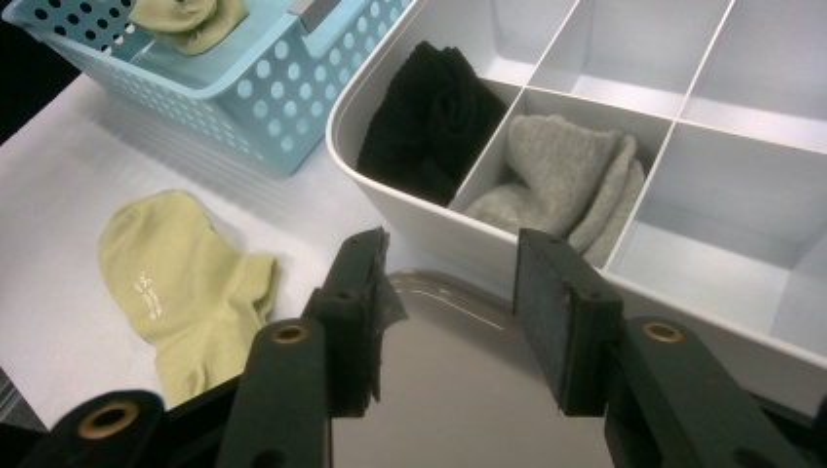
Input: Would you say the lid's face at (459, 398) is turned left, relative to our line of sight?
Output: yes
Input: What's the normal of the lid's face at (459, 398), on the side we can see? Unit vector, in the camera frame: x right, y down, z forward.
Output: [-0.30, -0.44, -0.84]
